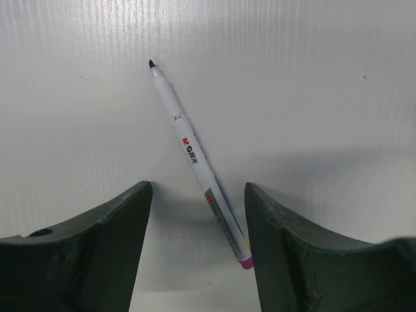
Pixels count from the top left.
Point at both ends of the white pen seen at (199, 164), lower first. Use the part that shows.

(249, 268) and (150, 60)

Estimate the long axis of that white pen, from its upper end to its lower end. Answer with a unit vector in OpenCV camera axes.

[0.42, 0.89, 0.18]

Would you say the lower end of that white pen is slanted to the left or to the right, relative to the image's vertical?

To the right.

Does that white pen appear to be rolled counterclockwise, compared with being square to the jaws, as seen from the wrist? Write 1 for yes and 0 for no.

1

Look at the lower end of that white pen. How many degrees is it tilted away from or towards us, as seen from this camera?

14° away from us.

